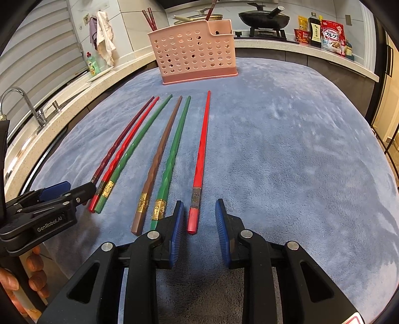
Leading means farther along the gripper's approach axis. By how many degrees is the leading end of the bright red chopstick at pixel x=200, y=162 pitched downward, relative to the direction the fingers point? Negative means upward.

-37

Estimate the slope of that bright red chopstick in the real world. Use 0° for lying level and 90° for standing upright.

0°.

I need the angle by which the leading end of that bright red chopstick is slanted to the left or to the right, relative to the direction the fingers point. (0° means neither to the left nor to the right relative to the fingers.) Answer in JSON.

{"direction": "right", "degrees": 7}

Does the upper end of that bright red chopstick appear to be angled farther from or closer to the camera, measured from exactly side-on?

Farther.

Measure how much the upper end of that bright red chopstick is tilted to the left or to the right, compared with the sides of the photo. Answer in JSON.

{"direction": "right", "degrees": 7}

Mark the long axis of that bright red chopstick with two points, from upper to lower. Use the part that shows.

x=209, y=91 and x=191, y=234

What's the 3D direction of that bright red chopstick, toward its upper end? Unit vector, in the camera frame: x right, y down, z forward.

[0.10, -0.76, 0.64]

